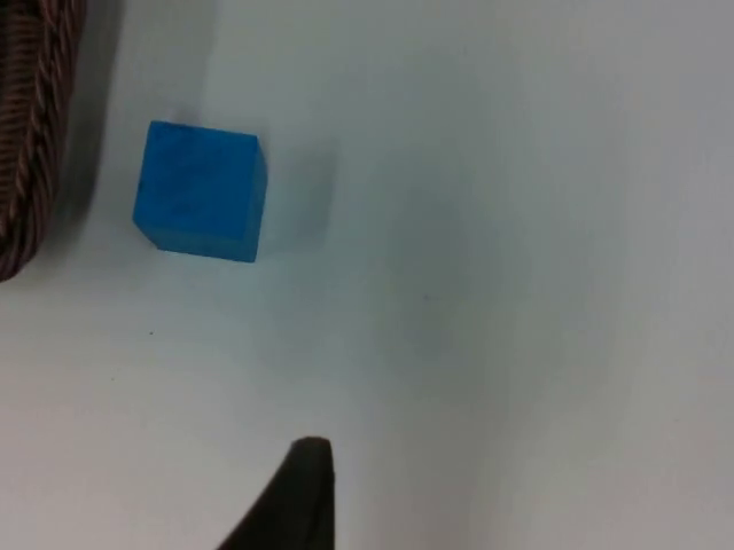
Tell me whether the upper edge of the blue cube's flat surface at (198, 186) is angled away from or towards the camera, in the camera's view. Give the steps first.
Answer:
Normal (right, down, forward): (0.03, -0.27, -0.96)
Result: away from the camera
